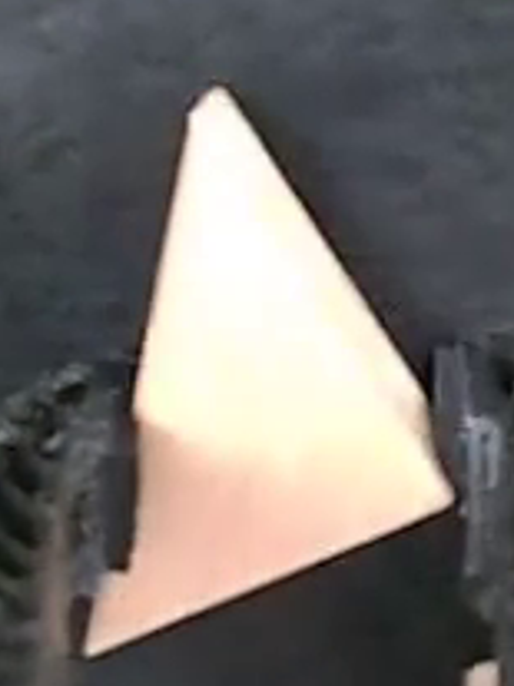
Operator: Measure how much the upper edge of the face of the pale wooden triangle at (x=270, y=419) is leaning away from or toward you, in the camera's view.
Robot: Toward by 26 degrees.
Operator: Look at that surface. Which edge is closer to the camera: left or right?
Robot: Right.
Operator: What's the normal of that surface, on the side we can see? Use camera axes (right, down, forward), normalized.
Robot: (-0.20, 0.38, -0.90)
